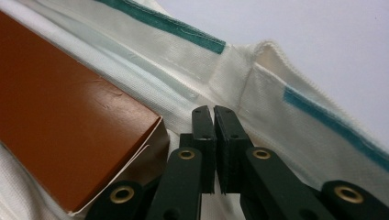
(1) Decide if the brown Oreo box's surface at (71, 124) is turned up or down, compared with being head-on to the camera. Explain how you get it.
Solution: Normal (right, down, forward): (-0.01, -0.52, -0.85)
Result: Up
